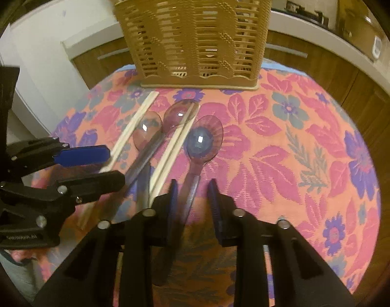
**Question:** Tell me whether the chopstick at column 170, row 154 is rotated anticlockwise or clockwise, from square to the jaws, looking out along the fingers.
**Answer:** Clockwise.

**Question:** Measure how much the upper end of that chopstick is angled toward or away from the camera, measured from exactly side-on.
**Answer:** Away from the camera by 25 degrees.

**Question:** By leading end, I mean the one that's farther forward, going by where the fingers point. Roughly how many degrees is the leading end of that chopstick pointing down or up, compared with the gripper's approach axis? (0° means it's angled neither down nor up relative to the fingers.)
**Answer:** Up by 46 degrees.

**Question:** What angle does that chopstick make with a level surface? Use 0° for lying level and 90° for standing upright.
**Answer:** 0 degrees.

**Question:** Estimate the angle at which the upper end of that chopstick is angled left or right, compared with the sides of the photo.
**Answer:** Right by 26 degrees.

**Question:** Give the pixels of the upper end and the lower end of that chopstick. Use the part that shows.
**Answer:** column 195, row 104 and column 147, row 205

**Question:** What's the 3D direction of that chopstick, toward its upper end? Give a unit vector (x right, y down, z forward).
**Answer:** x=0.34, y=-0.83, z=0.44

